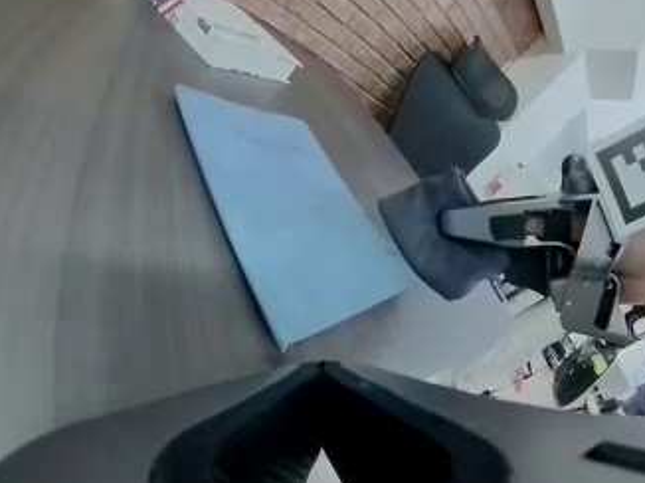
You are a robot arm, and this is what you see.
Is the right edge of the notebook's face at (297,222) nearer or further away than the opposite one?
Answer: Further away.
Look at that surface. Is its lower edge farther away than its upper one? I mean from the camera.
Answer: No.
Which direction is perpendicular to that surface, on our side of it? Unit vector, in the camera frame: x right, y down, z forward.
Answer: x=0.61, y=-0.55, z=-0.56
